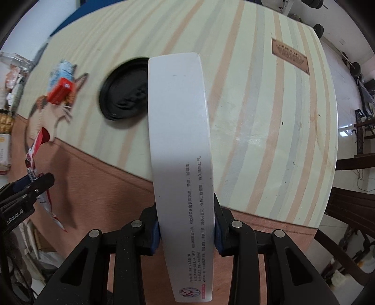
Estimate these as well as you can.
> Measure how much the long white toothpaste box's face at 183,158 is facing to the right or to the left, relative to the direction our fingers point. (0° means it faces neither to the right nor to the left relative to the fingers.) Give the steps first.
Normal (right, down, forward): [-0.03, 0.02, -1.00]
Fingers: [-0.01, -0.22, 0.98]
Result: left by 3°
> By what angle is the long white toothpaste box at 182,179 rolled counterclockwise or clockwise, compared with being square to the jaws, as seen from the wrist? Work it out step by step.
Ends: upper 173,53; lower 194,302
Axis, lower to upper (right, down, forward): [-0.08, -1.00, -0.04]
Fingers: [-0.01, -0.22, 0.98]
Result: CCW by 5°
